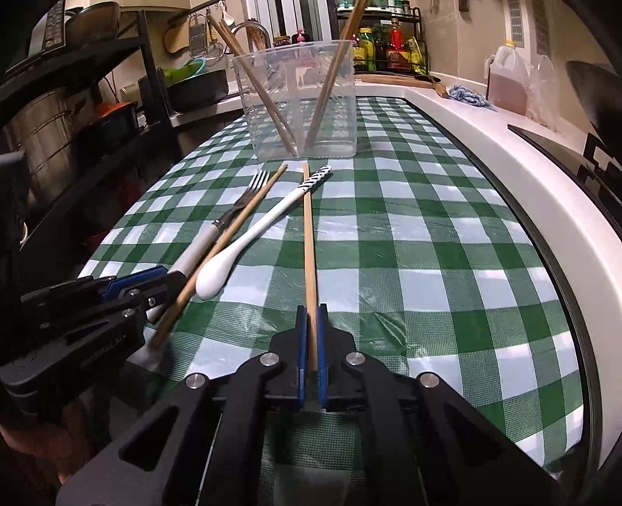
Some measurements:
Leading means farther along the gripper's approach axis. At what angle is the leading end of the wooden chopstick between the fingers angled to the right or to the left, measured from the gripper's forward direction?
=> 2° left.
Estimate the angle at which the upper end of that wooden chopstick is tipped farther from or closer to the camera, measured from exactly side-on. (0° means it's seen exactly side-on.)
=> 48° farther.
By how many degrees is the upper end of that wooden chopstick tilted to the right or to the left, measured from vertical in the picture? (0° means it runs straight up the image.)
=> 2° left.
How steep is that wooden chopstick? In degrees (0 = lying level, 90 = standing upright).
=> 3°.
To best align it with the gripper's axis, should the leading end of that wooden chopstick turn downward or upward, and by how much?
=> Turn it 28° down.
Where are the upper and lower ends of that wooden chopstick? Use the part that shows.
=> 307,191 and 314,371
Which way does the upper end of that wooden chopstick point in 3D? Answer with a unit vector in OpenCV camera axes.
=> [-0.03, -0.67, 0.74]
